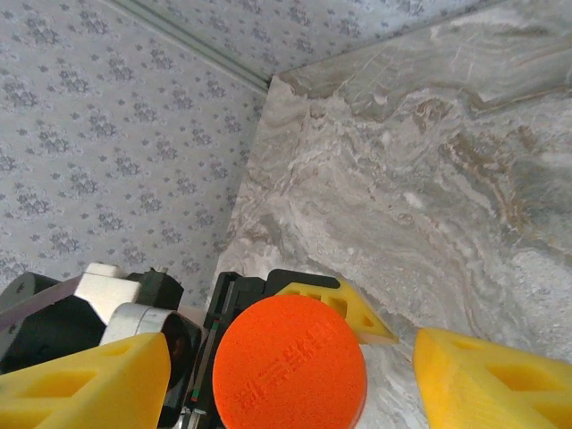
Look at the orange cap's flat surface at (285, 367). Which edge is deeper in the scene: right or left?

the left edge

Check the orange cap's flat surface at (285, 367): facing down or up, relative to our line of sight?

up

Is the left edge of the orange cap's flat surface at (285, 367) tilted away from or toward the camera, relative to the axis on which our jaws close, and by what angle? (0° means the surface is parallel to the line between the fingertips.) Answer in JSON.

{"direction": "away", "degrees": 9}

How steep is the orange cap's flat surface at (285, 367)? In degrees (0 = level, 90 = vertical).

40°

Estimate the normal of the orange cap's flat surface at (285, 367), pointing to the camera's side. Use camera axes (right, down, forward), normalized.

(-0.17, -0.56, -0.81)

